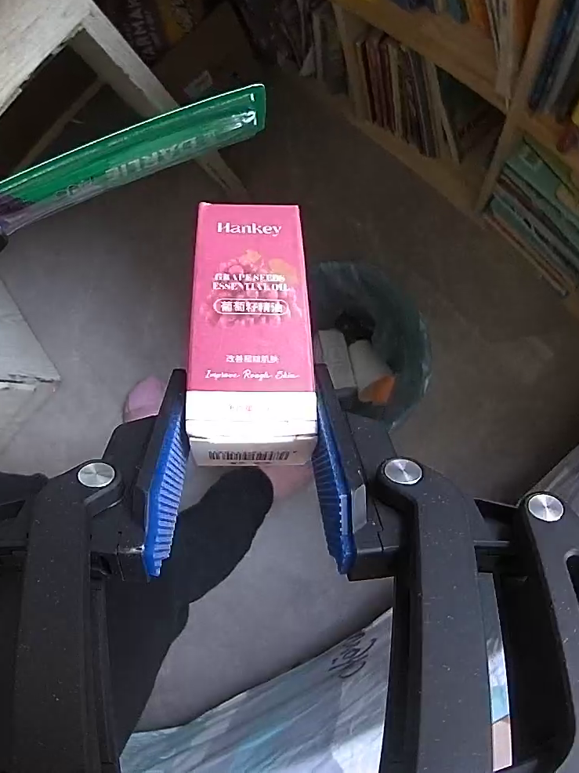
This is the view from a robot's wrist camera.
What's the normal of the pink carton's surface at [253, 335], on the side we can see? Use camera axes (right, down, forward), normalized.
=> x=0.10, y=-0.33, z=-0.94
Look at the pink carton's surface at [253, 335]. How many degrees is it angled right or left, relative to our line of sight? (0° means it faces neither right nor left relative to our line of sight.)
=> 2 degrees right
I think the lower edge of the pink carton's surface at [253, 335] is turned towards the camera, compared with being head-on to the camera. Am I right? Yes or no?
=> yes
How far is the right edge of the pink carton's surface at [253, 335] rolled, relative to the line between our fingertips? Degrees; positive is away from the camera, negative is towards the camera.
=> 1
